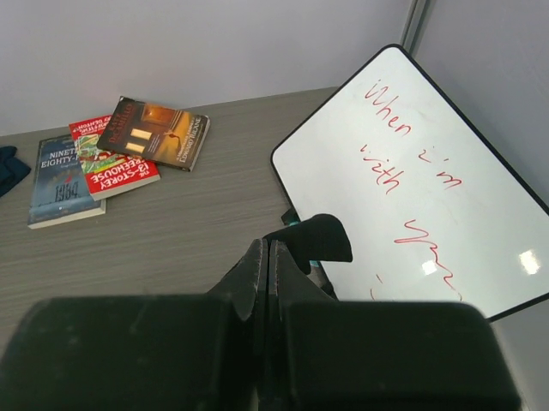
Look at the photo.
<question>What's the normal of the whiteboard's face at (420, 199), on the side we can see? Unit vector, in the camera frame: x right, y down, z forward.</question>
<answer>(-0.62, -0.16, -0.77)</answer>
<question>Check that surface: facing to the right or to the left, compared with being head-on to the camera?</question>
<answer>To the left</answer>
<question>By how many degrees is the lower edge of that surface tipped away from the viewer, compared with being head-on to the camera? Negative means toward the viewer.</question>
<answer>-10</answer>
